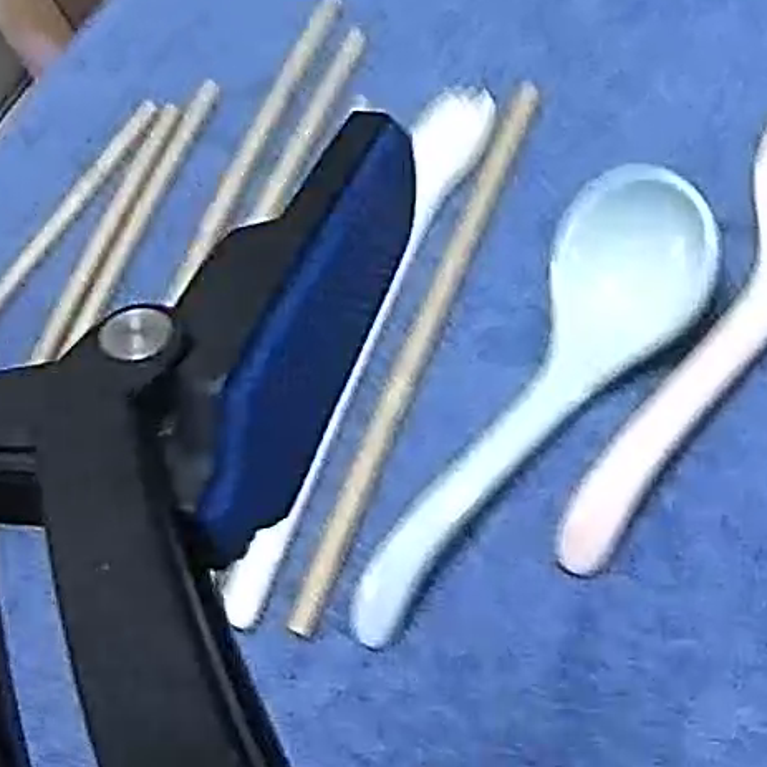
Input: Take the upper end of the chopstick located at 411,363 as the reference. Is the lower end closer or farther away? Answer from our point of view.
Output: closer
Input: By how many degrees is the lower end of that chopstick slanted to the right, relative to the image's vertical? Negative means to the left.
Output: -23
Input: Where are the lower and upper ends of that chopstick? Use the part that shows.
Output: 297,637 and 533,85
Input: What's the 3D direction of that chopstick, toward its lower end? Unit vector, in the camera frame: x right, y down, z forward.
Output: [-0.40, 0.88, -0.24]
